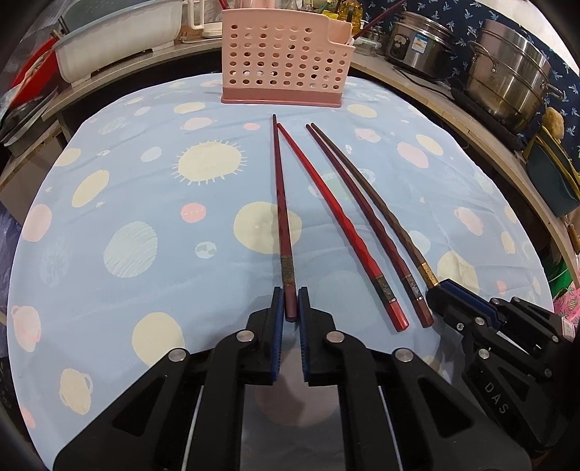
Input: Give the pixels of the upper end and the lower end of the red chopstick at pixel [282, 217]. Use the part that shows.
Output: [274, 114] and [292, 321]
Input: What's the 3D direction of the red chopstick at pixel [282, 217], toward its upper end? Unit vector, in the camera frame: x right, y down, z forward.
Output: (-0.09, -0.83, 0.55)
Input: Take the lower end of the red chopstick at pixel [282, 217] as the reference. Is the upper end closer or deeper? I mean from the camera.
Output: Deeper.
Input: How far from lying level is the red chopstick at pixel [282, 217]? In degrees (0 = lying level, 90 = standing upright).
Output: 0°.
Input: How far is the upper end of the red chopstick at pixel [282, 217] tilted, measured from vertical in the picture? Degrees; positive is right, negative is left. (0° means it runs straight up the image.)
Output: -5
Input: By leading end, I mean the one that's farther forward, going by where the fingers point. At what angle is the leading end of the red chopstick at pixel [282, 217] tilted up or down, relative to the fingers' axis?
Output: Up by 41°.
